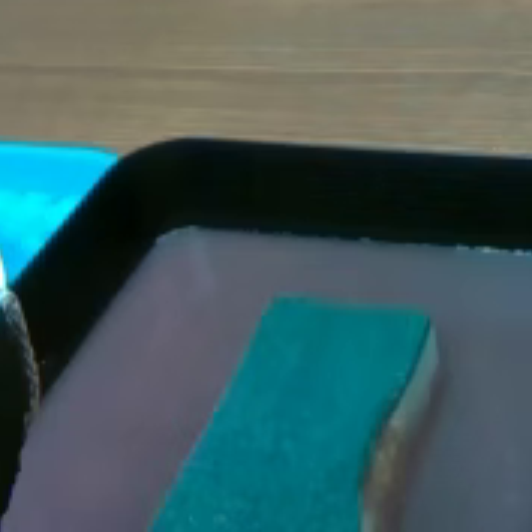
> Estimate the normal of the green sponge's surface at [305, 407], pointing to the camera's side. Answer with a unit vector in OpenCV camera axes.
[-0.15, -0.77, -0.62]
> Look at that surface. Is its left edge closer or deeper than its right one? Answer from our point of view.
deeper
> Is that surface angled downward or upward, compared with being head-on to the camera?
up
